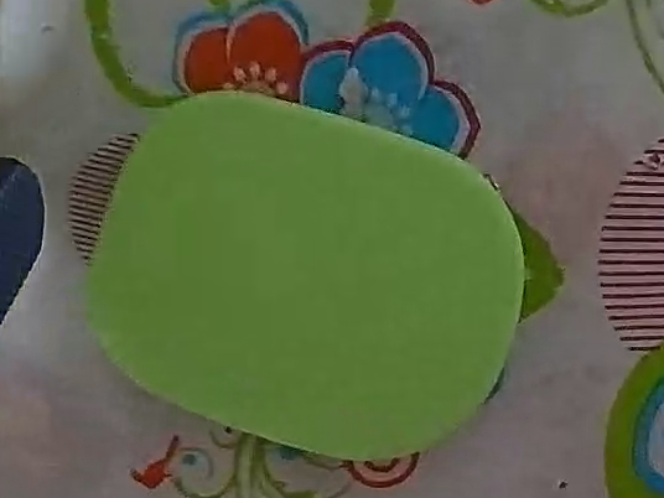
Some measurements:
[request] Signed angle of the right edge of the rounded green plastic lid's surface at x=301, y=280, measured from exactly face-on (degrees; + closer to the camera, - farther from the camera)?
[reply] 6
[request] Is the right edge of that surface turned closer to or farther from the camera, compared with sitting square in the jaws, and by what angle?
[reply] Closer by 2 degrees
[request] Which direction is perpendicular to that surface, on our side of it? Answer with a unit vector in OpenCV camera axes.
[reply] [-0.06, 0.07, -1.00]
